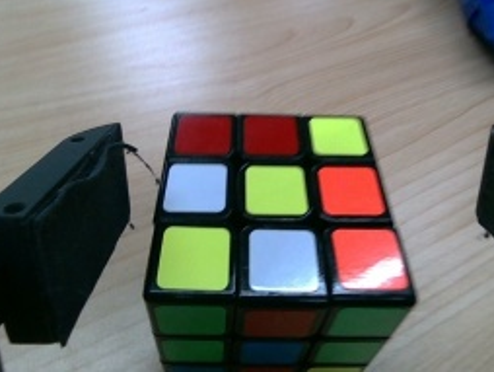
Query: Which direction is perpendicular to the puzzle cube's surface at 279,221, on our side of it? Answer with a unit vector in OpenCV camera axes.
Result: [0.03, -0.61, -0.79]
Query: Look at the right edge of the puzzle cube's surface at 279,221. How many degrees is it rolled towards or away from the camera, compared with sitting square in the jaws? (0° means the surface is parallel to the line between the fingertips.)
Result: away by 3°
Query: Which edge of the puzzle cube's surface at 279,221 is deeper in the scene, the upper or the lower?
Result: upper
